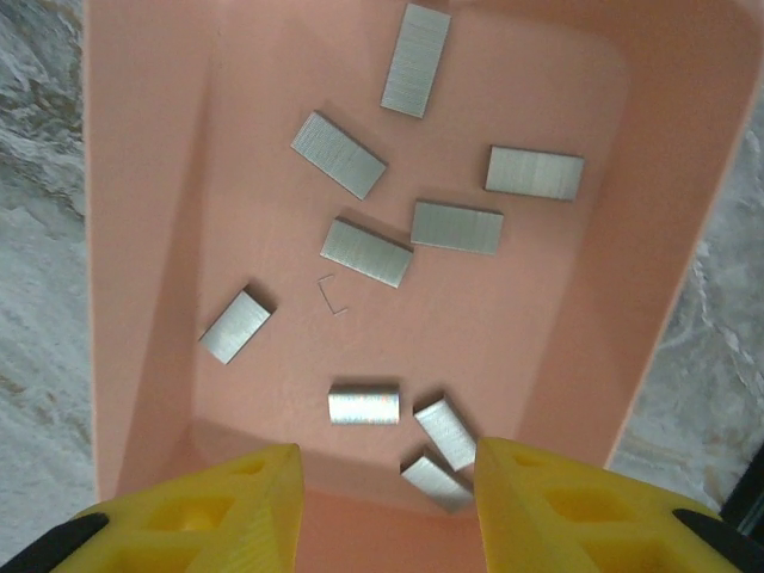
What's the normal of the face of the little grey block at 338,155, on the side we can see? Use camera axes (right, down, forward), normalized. x=-0.09, y=0.31, z=-0.95
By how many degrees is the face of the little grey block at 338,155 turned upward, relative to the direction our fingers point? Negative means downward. 7
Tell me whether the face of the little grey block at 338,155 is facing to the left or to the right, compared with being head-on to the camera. left
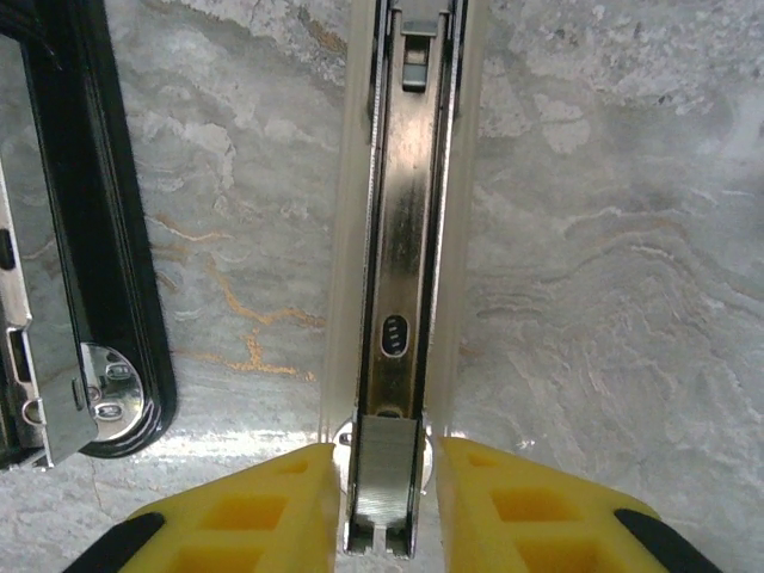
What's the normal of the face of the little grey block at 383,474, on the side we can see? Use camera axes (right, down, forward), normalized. x=-0.05, y=0.08, z=-1.00
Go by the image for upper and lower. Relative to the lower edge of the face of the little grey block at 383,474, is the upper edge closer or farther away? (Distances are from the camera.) closer
